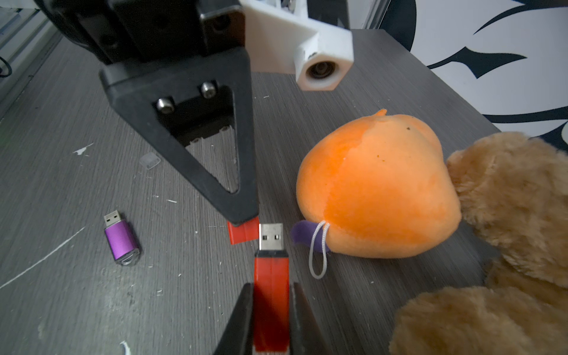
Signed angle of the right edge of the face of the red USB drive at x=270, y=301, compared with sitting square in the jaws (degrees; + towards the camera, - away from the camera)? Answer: -1
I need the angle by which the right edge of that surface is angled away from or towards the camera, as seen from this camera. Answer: 0°
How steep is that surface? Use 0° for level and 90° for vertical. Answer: 22°
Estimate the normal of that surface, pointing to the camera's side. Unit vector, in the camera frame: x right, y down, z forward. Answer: x=0.06, y=-0.27, z=-0.96
